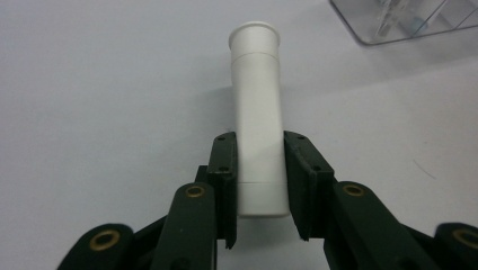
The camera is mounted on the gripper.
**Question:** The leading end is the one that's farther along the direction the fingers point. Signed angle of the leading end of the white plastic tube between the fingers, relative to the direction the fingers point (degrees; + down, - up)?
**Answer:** -55

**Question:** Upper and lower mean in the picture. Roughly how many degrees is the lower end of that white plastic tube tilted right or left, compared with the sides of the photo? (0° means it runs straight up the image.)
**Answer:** Right by 5 degrees.

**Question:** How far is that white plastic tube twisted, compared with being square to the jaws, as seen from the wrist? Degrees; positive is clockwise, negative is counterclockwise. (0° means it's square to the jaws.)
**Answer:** -4

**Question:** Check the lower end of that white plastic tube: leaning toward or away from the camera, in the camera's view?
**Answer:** Toward the camera.

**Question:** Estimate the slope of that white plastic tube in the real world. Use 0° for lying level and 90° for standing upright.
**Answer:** 9 degrees.

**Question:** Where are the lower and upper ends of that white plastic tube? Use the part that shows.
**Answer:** (266, 216) and (249, 21)

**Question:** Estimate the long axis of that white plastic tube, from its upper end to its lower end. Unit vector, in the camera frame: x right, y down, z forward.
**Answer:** x=0.05, y=0.95, z=-0.30

